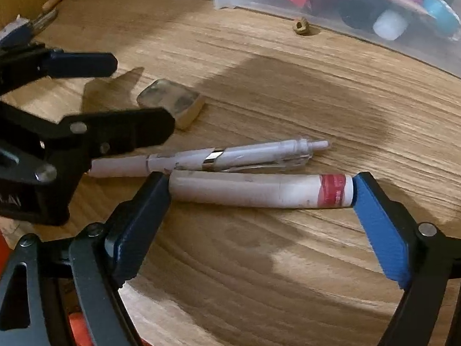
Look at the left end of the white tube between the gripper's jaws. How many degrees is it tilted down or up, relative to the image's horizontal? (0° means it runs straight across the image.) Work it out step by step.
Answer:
Ends: left (169,184); right (353,193)
Result: 3° up
